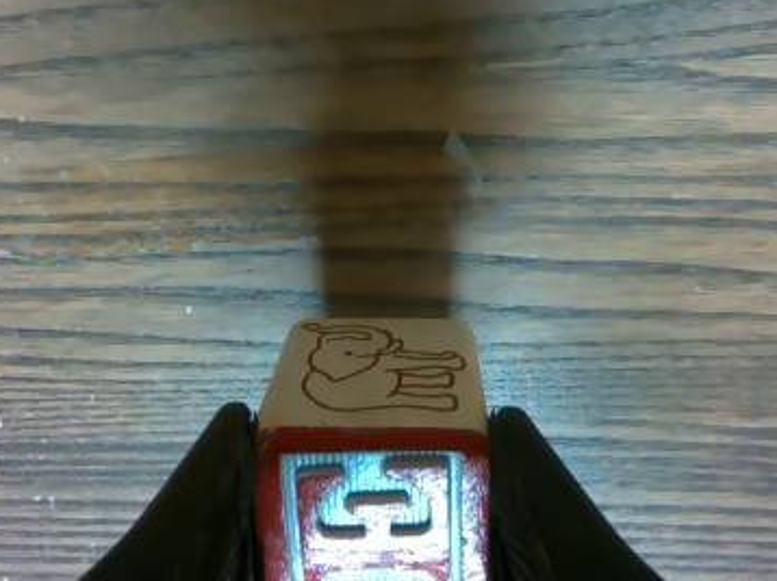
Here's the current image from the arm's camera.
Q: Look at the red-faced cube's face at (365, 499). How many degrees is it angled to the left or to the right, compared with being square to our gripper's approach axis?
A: 2° right.
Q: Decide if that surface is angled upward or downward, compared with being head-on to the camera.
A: Down.
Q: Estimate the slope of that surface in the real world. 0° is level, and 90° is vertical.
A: 9°.
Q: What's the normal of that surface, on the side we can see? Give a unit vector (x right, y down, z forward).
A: [0.02, 0.31, -0.95]
